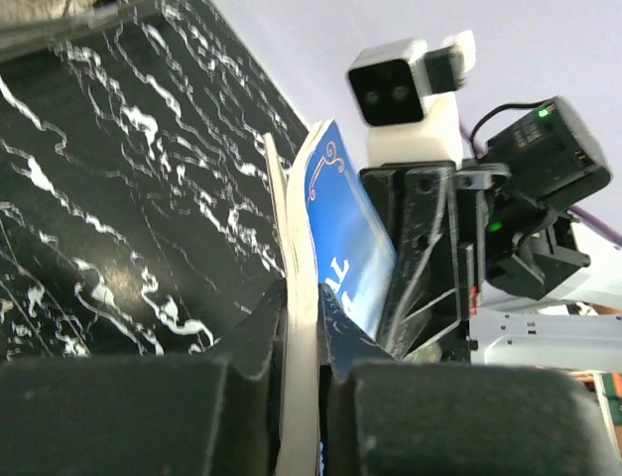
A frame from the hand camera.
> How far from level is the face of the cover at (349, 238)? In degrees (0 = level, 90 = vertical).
20 degrees
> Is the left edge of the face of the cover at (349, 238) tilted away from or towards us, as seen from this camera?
towards
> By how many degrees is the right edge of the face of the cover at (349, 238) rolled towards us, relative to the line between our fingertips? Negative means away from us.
-52
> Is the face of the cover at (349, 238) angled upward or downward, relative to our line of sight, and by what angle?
2 degrees down
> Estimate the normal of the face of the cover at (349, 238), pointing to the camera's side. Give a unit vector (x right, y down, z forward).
[0.80, 0.02, -0.60]
